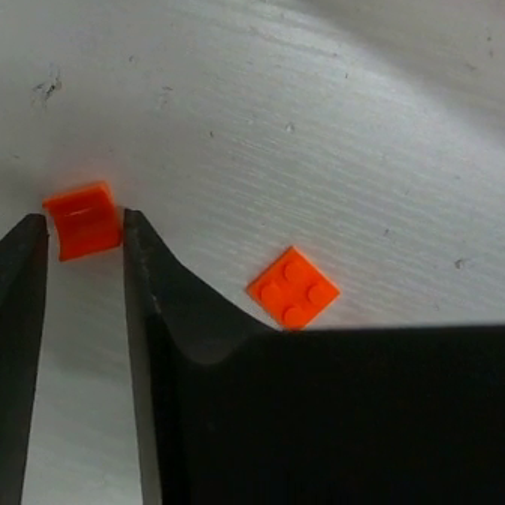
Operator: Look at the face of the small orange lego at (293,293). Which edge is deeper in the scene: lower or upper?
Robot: Lower
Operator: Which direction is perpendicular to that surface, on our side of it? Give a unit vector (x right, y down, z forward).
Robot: x=0.07, y=0.26, z=-0.96
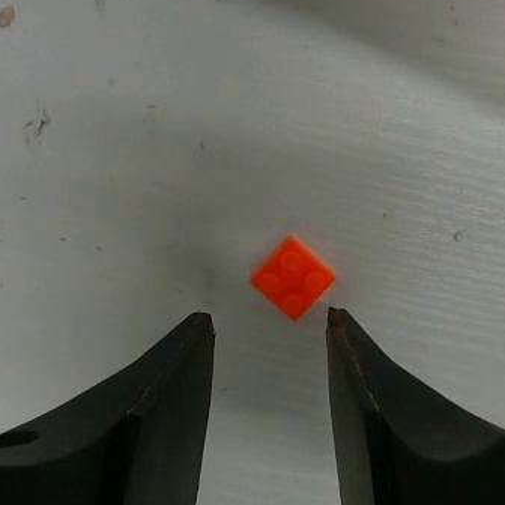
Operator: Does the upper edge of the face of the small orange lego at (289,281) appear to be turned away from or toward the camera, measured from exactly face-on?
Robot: Toward
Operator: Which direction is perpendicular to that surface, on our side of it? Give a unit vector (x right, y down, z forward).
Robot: x=-0.18, y=0.23, z=-0.96
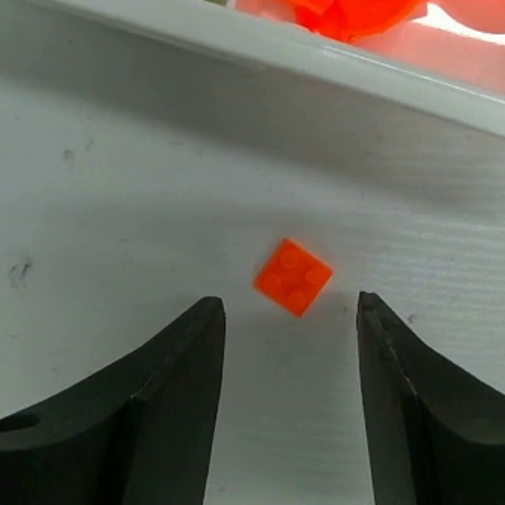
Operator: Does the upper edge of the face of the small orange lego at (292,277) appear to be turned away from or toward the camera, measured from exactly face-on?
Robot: Toward
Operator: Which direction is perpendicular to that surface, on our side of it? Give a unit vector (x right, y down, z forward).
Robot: x=-0.12, y=0.15, z=-0.98
